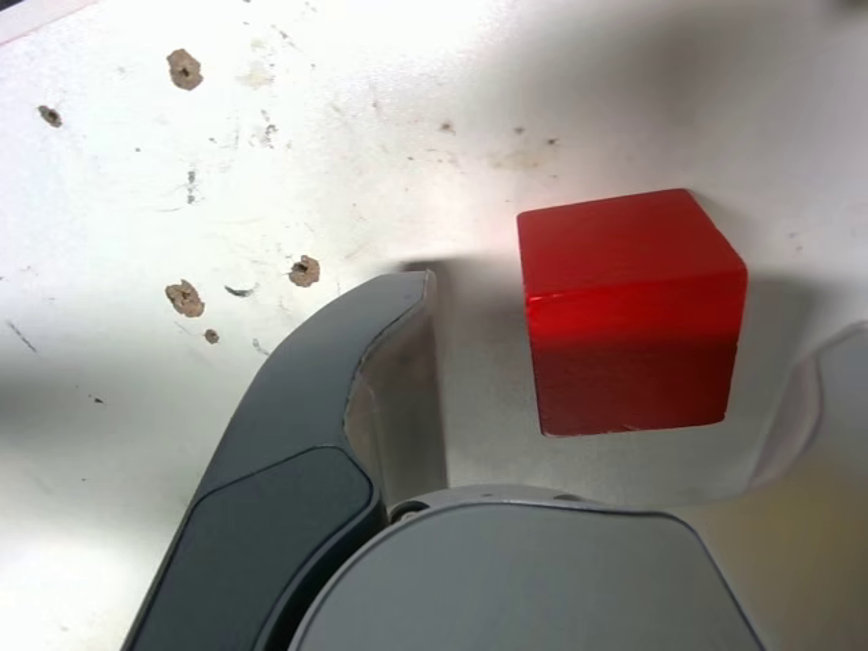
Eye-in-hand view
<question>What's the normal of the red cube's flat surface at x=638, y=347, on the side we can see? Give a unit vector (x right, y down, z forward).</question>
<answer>[-0.05, 0.49, -0.87]</answer>
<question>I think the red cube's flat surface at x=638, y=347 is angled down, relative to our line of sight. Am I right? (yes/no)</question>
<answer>Yes</answer>
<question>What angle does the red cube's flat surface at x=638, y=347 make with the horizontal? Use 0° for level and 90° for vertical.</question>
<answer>7°</answer>
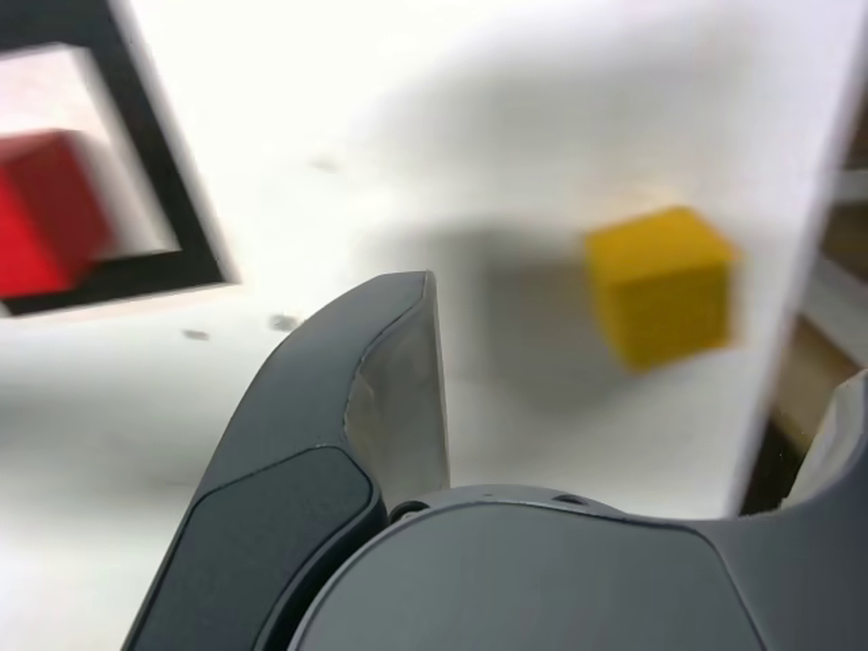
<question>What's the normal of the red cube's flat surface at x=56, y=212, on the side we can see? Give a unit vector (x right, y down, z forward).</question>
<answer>[0.99, -0.14, 0.02]</answer>
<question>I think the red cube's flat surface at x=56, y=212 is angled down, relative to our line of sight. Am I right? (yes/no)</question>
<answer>No</answer>
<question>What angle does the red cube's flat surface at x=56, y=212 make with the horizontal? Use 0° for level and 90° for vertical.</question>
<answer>87°</answer>
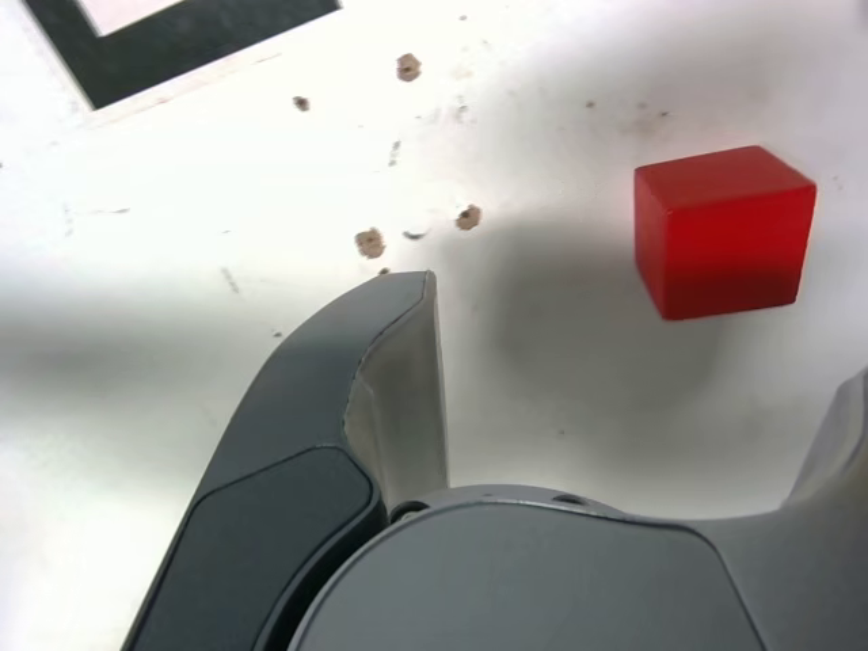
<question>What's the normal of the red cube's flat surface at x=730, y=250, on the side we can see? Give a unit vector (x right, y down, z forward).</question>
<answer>[-0.11, 0.57, -0.82]</answer>
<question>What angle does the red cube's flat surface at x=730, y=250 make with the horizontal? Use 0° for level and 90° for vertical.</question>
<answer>2°</answer>
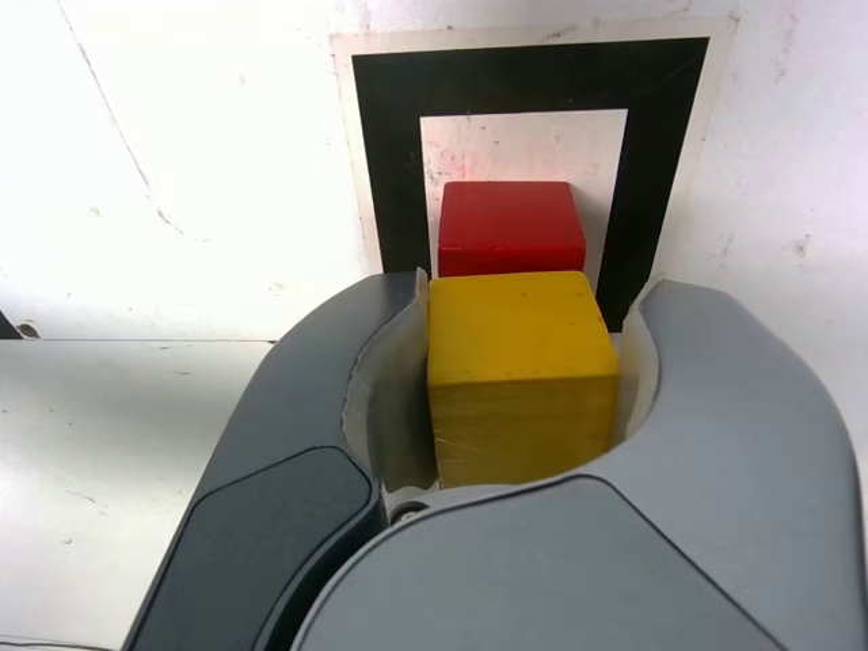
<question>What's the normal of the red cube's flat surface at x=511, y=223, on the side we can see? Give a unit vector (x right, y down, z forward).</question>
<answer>[-0.03, -0.74, -0.67]</answer>
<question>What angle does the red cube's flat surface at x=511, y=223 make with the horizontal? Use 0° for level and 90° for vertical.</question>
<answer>90°</answer>
